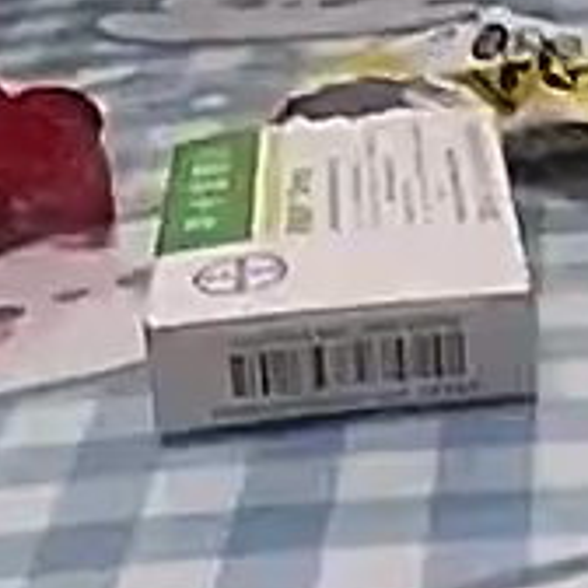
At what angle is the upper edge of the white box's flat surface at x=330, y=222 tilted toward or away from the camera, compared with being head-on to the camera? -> Away by 68 degrees
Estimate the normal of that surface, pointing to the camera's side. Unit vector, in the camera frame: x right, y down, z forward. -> x=-0.12, y=-0.91, z=-0.41
